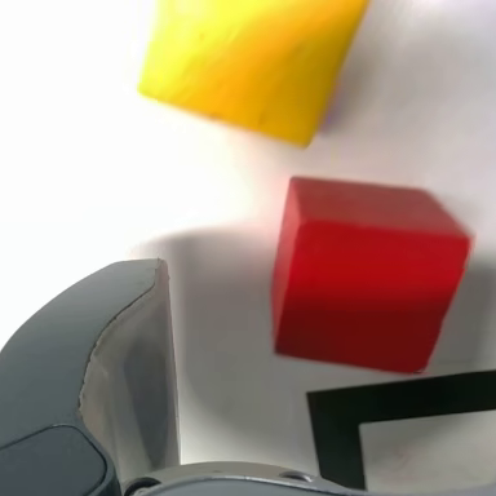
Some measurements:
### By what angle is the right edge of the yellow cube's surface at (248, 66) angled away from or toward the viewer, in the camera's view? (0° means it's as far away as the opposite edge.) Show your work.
Normal (right, down, forward): (0.00, 0.38, -0.92)
Result: 0°.

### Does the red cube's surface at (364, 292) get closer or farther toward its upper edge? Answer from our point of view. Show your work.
Normal (right, down, forward): (-0.04, 0.33, -0.94)
Result: Closer.

